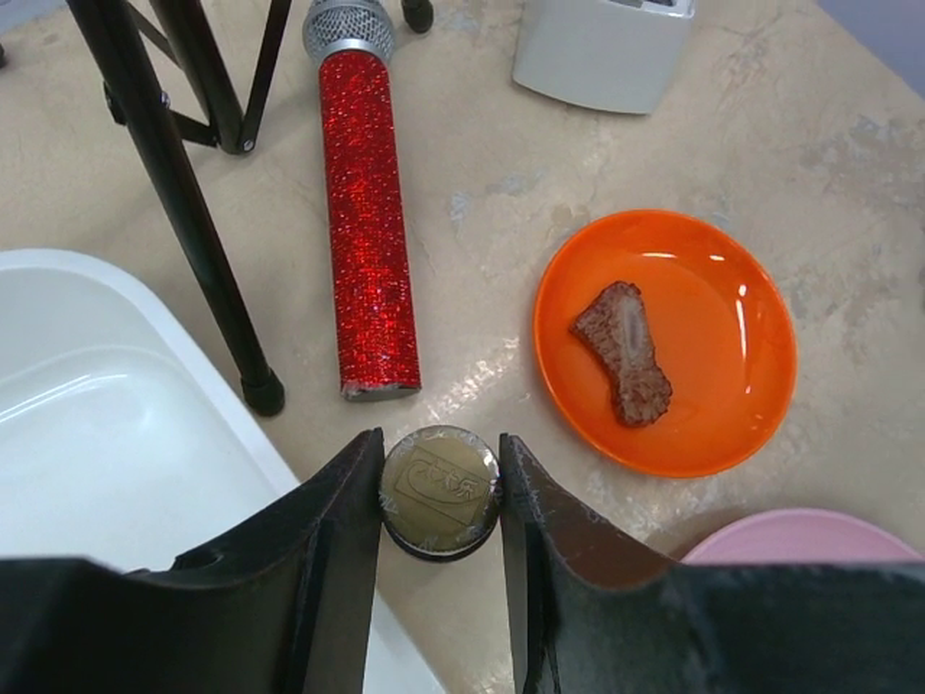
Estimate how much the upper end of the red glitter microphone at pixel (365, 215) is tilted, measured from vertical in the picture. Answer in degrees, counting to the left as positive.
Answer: 6
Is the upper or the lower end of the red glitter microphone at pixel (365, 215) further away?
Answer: the upper end
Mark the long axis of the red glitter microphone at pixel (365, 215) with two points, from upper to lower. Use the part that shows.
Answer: (344, 0) and (384, 399)
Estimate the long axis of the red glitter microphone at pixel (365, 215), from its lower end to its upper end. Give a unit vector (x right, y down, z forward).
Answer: [-0.13, -0.97, 0.22]
